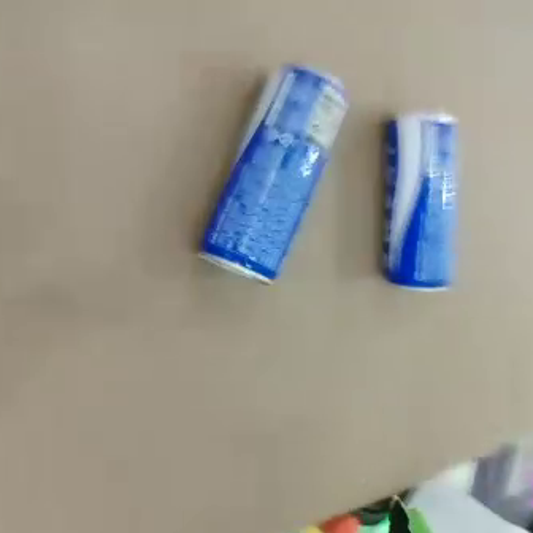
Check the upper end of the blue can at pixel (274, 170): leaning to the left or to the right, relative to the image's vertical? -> Right.
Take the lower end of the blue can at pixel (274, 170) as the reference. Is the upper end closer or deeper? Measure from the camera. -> Deeper.
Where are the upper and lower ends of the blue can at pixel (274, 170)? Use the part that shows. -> (313, 69) and (235, 272)
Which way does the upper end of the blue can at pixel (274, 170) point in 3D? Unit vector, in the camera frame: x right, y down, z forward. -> [0.35, -0.93, 0.07]
